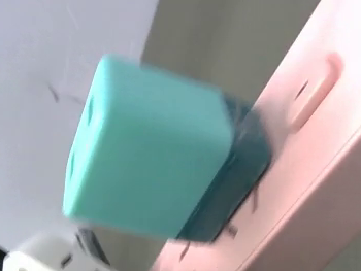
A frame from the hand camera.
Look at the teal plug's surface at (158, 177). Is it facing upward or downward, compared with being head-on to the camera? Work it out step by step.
Normal (right, down, forward): (0.09, 0.53, -0.84)
Result: down
